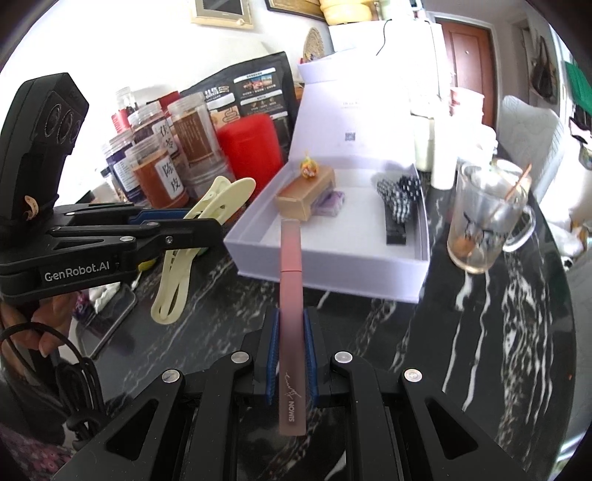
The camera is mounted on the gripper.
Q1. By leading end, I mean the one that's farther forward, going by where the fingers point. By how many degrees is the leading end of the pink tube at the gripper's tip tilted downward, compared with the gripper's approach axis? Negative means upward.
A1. -41

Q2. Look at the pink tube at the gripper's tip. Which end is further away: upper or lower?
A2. upper

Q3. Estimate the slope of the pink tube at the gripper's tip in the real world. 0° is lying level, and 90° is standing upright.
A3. 11 deg

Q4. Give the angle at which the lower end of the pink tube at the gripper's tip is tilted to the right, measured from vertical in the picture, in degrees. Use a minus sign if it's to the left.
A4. 1

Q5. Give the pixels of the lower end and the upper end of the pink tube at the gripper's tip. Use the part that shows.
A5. (292, 435) and (290, 219)

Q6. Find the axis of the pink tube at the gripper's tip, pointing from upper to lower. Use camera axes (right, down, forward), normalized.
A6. [0.02, 0.80, -0.60]

